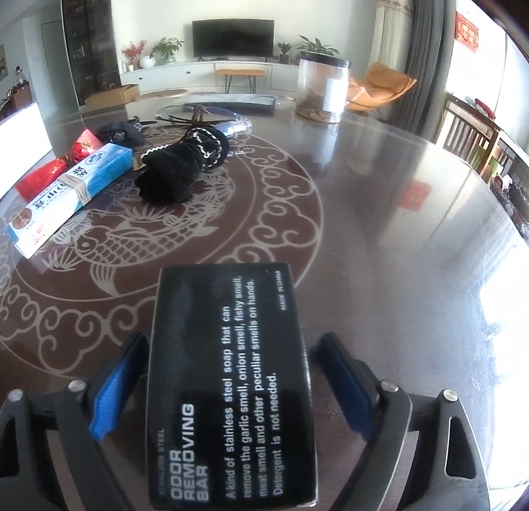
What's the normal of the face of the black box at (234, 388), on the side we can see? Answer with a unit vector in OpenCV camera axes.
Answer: (0.10, -0.67, -0.74)
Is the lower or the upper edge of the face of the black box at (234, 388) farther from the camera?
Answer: upper
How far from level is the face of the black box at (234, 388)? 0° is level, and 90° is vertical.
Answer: 3°
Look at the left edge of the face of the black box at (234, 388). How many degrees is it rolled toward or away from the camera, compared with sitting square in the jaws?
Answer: away by 1°
